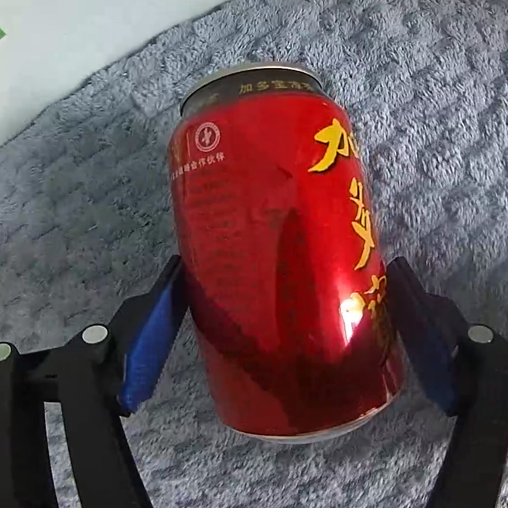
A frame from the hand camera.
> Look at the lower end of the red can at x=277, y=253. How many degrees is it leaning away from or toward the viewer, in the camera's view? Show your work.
Ends: lower x=318, y=434; upper x=240, y=68
Axis, upper to lower (right, down, forward): x=0.20, y=0.98, z=-0.02
Result: 0°
